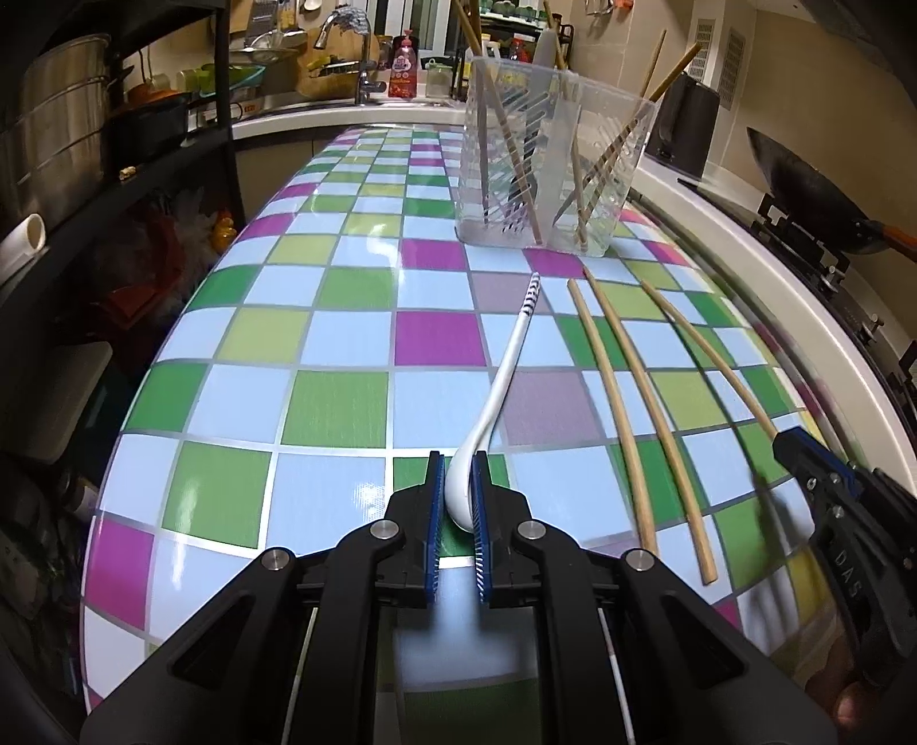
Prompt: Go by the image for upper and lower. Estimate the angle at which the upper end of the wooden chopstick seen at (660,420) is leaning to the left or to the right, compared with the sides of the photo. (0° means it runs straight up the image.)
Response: 22 deg left

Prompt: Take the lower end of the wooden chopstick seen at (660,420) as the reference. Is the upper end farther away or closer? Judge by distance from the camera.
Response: Farther away

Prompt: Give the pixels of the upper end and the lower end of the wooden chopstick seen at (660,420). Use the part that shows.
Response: (583,266) and (710,583)

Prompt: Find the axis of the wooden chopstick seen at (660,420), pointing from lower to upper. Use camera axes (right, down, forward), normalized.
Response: x=-0.05, y=-0.75, z=0.66

